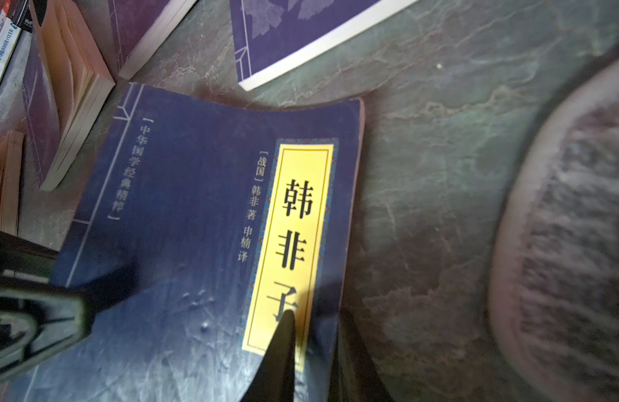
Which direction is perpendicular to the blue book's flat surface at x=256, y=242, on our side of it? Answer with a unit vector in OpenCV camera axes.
[-0.33, -0.19, -0.92]
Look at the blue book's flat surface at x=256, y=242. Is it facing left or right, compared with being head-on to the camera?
left
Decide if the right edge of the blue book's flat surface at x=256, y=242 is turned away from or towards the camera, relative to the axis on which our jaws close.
towards
